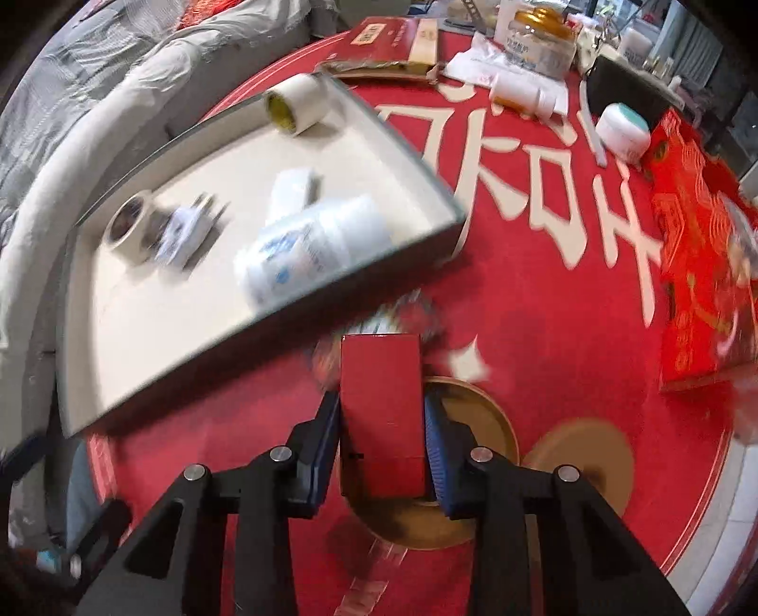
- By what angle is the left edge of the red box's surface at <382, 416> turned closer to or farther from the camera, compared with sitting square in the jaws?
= farther by 3 deg
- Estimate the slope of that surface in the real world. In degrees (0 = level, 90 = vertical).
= 2 deg
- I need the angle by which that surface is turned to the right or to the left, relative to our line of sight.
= left by 3 deg
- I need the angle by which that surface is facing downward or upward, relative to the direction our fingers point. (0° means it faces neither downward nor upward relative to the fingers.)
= up by 33 deg
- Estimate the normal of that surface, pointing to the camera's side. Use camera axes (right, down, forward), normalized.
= x=-0.06, y=-0.36, z=-0.93
